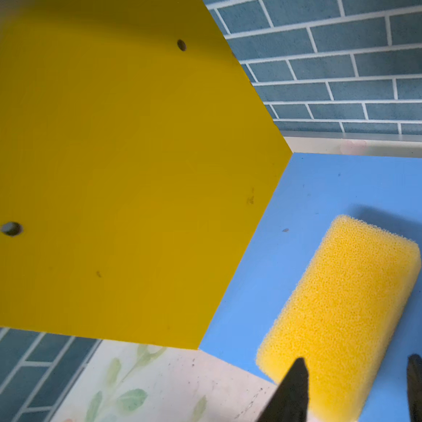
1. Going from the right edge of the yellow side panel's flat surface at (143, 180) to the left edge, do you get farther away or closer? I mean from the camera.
closer
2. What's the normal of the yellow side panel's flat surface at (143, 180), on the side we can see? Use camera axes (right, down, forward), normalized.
[0.62, 0.11, -0.78]
